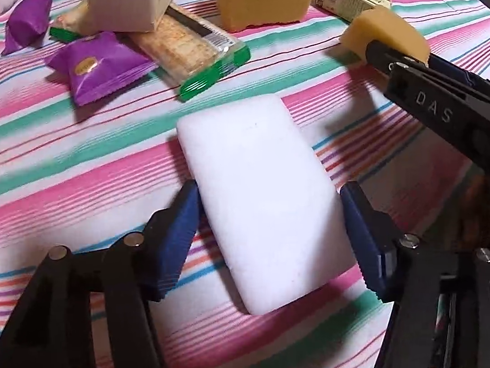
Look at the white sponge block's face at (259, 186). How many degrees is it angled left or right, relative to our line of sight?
6 degrees right
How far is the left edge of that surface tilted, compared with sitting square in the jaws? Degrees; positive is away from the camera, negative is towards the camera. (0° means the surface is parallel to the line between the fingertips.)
-7
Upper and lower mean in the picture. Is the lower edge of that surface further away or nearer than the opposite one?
nearer
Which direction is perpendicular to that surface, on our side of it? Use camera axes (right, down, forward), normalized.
(0.05, -0.33, -0.94)
